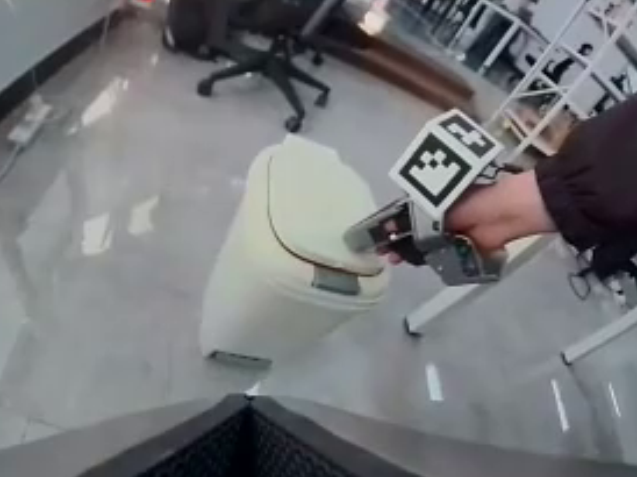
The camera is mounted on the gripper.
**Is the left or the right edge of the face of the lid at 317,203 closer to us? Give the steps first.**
Normal (right, down, forward): [0.47, -0.61, -0.63]
Result: Left.

